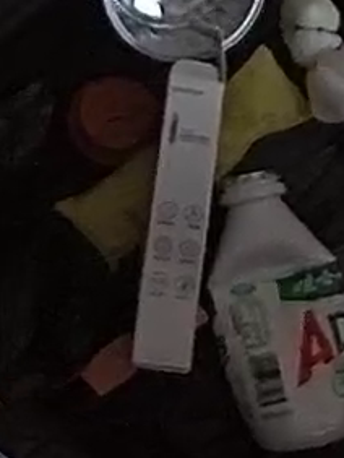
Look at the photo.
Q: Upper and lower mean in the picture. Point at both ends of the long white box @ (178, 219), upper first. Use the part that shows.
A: (197, 63) and (159, 372)
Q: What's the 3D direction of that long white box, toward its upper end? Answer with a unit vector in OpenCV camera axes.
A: (0.12, -0.99, 0.05)
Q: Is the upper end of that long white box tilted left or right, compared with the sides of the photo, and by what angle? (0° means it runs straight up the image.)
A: 7° right
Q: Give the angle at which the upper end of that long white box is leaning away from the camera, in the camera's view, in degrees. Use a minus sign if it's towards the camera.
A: 3
